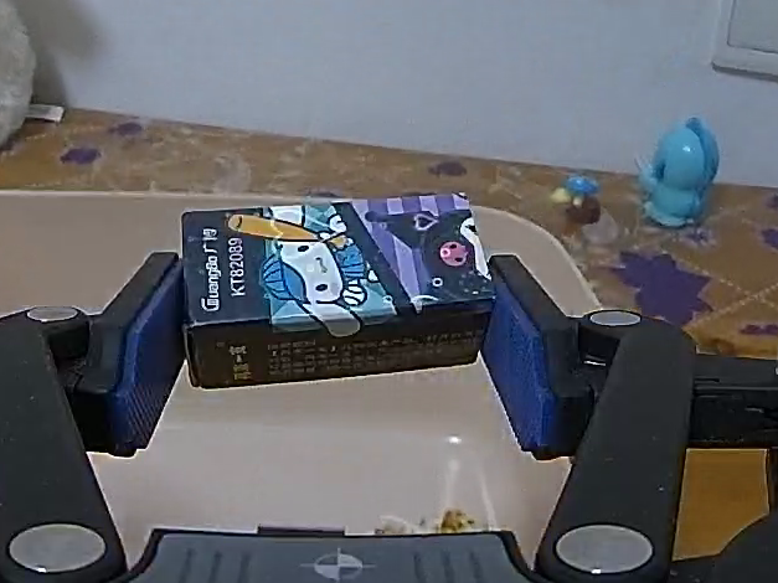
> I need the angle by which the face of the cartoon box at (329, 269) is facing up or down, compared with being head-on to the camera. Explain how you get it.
Normal (right, down, forward): x=0.07, y=-0.65, z=-0.76
Result: Up by 42°.
